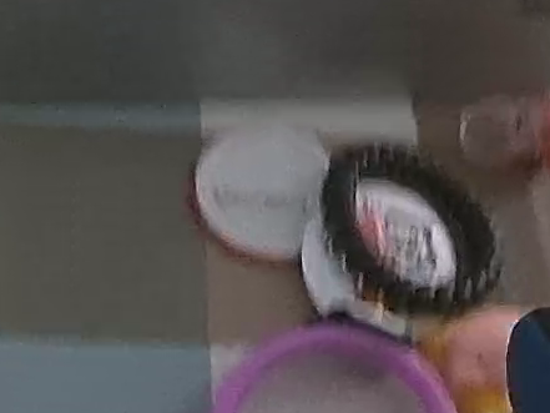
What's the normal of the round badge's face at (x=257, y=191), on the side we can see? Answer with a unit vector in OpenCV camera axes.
(0.22, -0.50, -0.84)

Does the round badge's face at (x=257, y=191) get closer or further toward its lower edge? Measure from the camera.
closer

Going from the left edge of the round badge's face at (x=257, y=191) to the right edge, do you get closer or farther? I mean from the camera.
farther

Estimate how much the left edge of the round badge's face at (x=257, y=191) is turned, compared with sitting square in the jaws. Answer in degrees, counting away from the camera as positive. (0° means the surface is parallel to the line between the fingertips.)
-8

